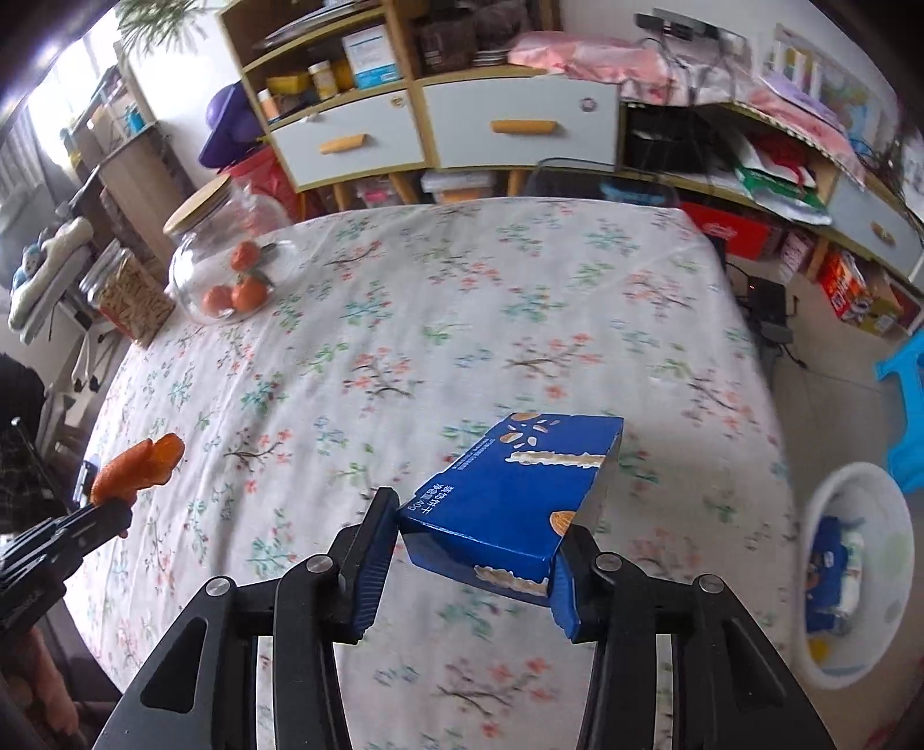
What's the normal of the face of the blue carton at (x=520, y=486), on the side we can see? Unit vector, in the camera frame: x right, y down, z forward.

(-0.11, -0.96, -0.26)

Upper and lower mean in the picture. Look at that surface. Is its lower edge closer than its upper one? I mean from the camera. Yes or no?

Yes

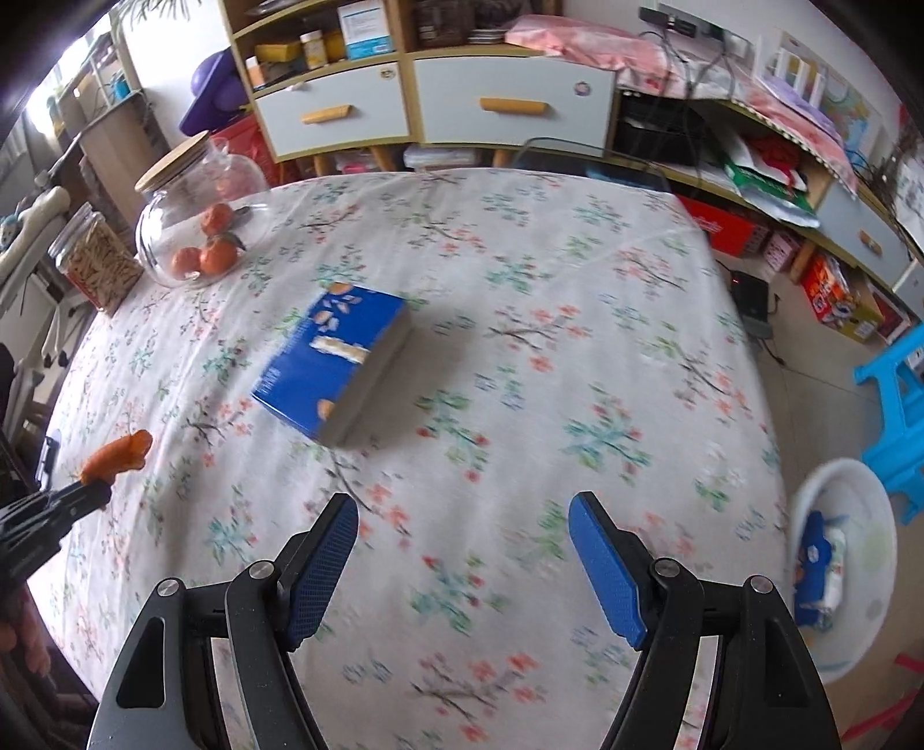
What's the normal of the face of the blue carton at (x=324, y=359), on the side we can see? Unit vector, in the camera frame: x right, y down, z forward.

(-0.11, -0.51, -0.85)

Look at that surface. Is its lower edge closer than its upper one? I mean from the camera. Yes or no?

Yes

